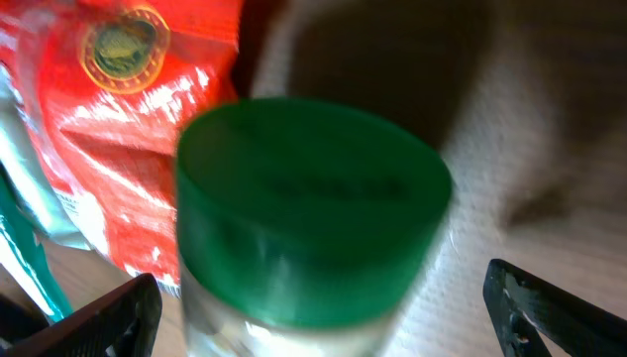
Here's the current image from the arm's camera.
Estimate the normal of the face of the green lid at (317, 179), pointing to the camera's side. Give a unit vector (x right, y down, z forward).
(0.18, -0.69, -0.70)
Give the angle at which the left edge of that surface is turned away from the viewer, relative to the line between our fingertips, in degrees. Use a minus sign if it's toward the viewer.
-11
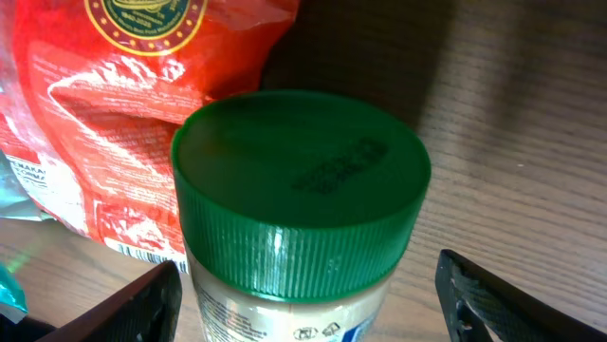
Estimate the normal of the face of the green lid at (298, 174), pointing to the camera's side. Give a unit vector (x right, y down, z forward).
(0.09, -0.72, -0.69)
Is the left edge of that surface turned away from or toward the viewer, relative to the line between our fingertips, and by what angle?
toward the viewer by 5°
